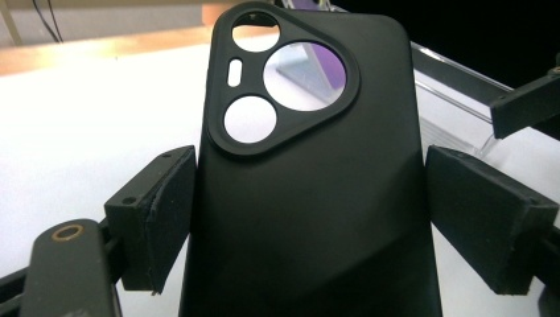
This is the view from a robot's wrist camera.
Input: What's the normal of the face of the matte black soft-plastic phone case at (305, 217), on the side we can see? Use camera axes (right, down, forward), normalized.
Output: [0.03, -0.15, -0.99]
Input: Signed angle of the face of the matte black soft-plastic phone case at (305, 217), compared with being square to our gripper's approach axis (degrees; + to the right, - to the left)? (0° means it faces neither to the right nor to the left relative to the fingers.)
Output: 2
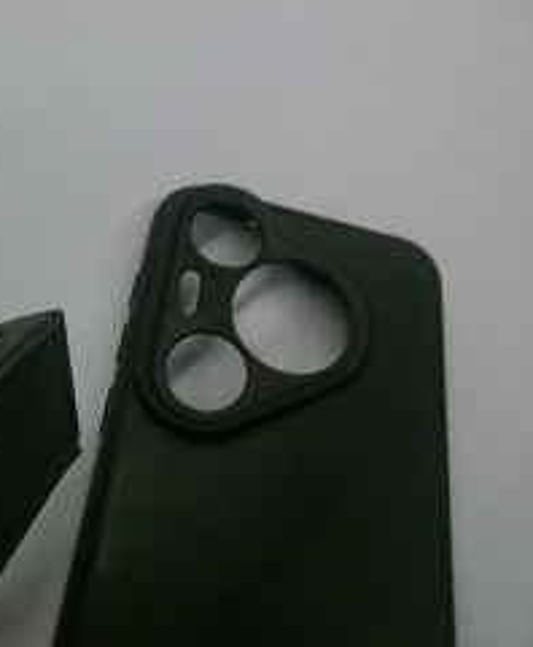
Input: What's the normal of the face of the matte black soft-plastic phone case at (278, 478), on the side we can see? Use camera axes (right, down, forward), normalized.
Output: [0.29, -0.39, -0.87]
